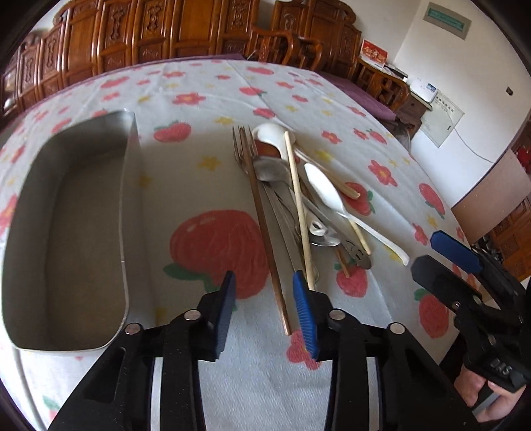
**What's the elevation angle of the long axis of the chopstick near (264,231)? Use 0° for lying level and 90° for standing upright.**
2 degrees.

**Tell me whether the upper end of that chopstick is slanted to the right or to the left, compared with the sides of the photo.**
To the left.

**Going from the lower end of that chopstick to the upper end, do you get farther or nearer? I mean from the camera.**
Farther.

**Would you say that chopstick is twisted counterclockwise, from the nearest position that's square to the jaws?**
Yep.

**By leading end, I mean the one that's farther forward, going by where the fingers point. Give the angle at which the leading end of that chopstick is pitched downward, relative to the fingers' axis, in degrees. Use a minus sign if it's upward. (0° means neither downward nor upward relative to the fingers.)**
-47

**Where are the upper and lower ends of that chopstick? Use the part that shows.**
(241,127) and (288,335)

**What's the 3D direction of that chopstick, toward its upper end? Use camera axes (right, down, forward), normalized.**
[-0.20, -0.85, 0.49]

